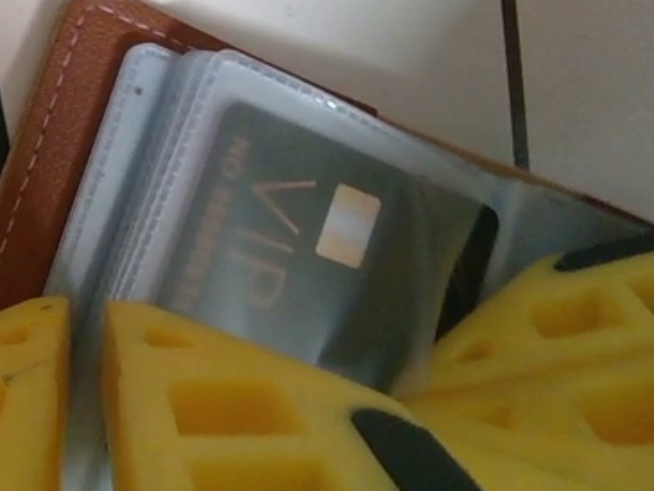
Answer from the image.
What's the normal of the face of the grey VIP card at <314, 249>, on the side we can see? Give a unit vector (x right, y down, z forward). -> x=0.60, y=0.25, z=-0.76
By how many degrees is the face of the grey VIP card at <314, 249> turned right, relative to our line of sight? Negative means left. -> 38
